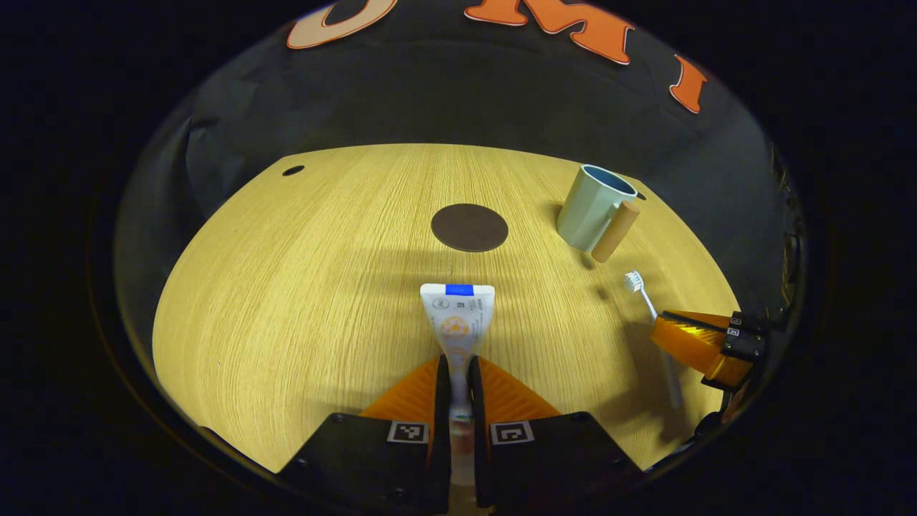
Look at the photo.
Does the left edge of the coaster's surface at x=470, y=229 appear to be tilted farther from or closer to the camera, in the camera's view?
closer to the camera
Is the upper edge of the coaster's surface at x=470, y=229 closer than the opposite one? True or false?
false
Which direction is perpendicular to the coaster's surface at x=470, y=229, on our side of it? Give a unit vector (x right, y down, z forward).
[0.08, -0.63, -0.77]
